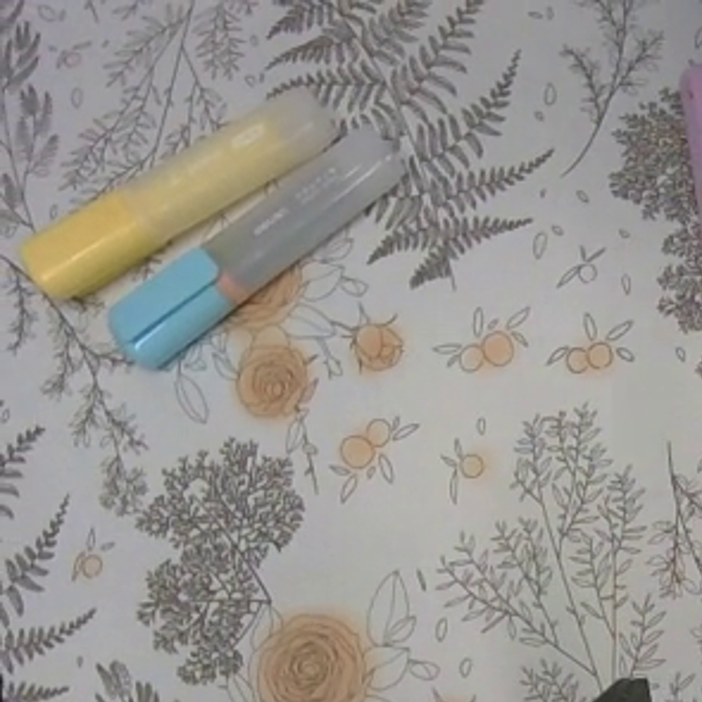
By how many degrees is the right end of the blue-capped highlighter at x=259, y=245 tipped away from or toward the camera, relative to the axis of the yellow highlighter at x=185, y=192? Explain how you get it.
Ends: right x=390, y=144; left x=122, y=351
Axis, left to right (right, down, forward): (0.76, -0.65, -0.05)
Other ends: right x=324, y=108; left x=35, y=282
Other axis, left to right: (0.81, -0.57, -0.11)
Result: Away from the camera by 4°.
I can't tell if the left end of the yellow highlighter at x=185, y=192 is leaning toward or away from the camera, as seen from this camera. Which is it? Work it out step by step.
Ends: left x=35, y=282; right x=324, y=108
Axis, right to left (right, down, forward): (-0.81, 0.57, 0.11)
Result: Away from the camera.
